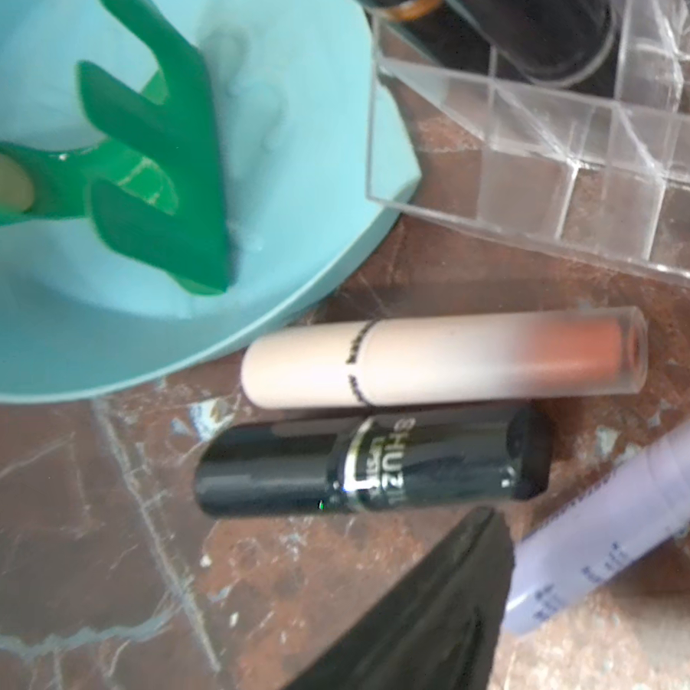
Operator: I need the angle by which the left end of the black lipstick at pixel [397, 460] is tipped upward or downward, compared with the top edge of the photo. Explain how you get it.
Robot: Ends: left [193, 480]; right [551, 446]
Result: 5 deg down
